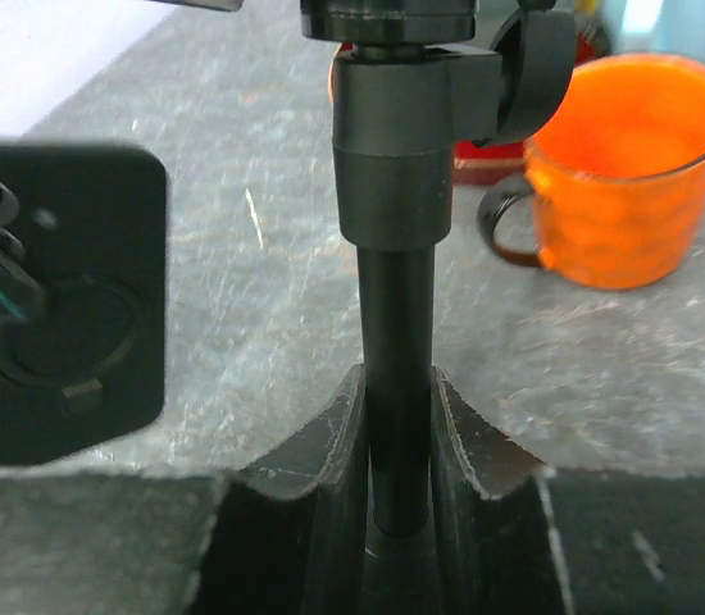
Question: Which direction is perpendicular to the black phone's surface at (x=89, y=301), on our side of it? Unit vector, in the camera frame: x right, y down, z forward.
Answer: x=0.63, y=0.47, z=-0.61

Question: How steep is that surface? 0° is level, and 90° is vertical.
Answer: 89 deg

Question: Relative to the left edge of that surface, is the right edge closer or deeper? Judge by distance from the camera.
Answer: deeper

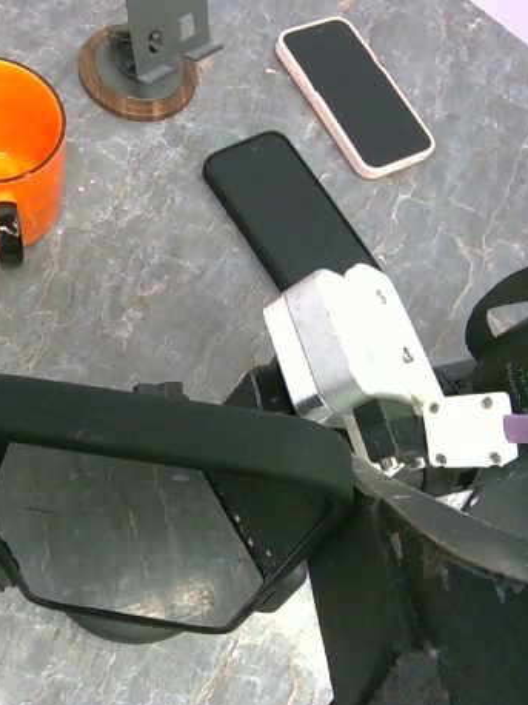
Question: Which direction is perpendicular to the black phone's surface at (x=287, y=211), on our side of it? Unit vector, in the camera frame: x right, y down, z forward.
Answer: x=0.31, y=-0.35, z=-0.88

